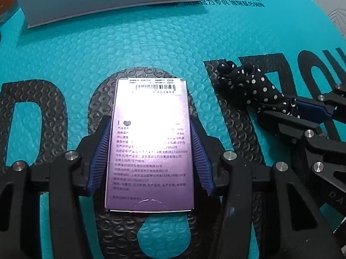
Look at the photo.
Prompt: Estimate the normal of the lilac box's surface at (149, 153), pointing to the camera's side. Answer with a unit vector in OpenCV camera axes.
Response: x=0.17, y=-0.29, z=-0.94

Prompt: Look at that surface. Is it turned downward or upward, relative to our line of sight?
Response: upward

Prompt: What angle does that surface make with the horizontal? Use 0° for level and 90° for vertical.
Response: 1°

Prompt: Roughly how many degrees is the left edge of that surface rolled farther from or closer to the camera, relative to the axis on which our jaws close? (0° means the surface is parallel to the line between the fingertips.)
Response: 2° closer to the camera

